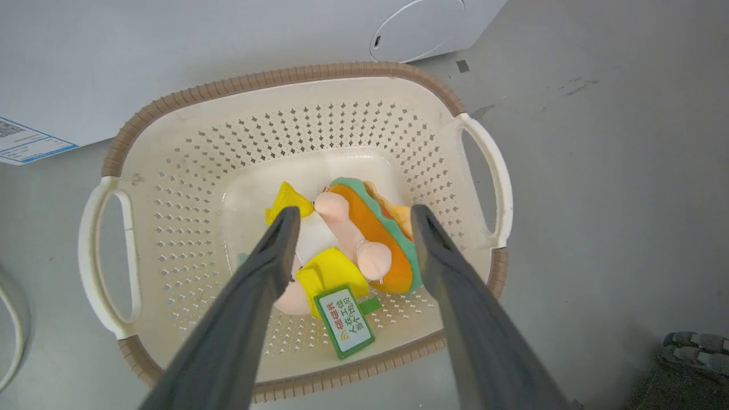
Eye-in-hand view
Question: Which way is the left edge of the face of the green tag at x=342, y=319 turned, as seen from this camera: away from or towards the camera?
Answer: towards

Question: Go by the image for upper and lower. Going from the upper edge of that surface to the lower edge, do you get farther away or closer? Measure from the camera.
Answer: closer

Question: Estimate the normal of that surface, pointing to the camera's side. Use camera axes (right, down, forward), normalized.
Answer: x=0.33, y=-0.68, z=-0.66

